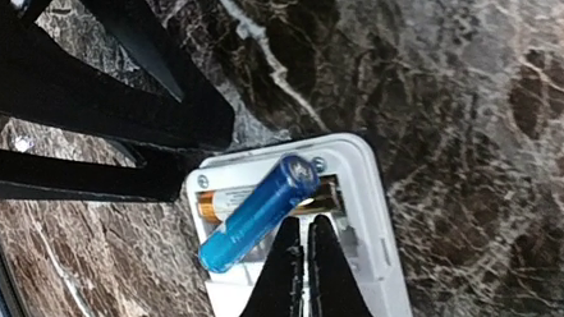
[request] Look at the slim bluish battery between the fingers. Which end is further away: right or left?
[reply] The left end
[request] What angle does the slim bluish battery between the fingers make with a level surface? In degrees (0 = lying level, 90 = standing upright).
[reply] 11°
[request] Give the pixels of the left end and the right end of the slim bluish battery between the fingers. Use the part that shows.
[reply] x=204, y=267 and x=310, y=163
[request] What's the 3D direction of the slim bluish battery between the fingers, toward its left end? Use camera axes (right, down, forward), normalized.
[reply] [-0.64, 0.69, 0.34]
